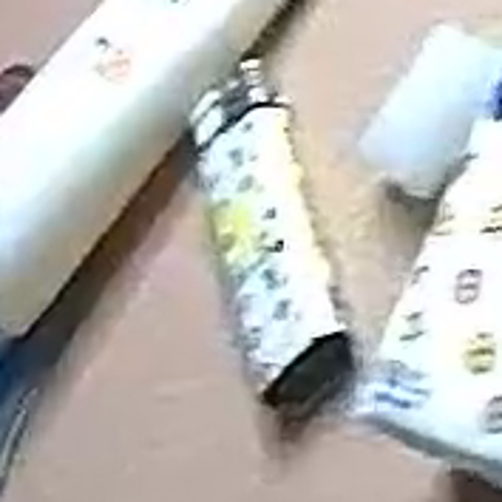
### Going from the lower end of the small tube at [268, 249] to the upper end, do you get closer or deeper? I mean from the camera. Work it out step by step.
Ends: upper [224, 78]; lower [319, 418]
Axis, lower to upper (right, down, forward): [-0.20, -0.70, 0.68]
Result: Deeper

